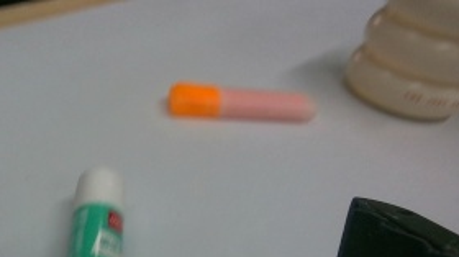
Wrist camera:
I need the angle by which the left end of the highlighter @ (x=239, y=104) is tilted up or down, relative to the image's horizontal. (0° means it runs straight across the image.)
Up by 4°

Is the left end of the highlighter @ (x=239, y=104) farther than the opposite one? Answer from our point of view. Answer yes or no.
No

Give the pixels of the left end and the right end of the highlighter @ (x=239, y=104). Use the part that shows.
(x=169, y=99) and (x=316, y=109)

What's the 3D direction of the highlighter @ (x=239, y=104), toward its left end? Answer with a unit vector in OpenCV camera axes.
x=-0.92, y=-0.08, z=-0.38

